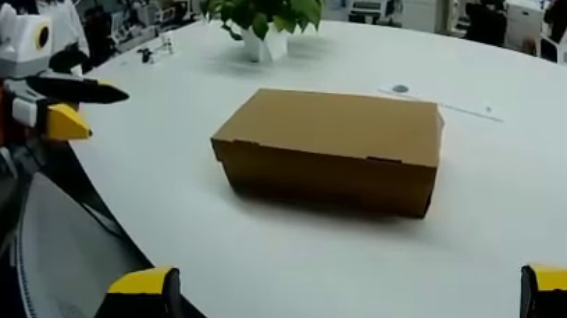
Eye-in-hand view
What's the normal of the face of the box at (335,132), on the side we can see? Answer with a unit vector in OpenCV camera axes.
x=-0.16, y=-0.77, z=-0.61
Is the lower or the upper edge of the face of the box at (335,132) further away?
The upper edge.
